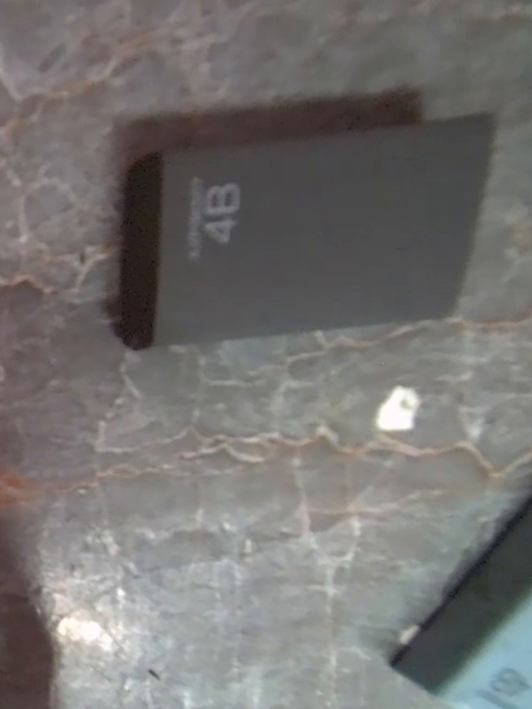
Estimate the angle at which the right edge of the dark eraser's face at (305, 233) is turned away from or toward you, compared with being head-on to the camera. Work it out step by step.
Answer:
Normal (right, down, forward): x=0.61, y=0.13, z=-0.78
Result: Away by 40°
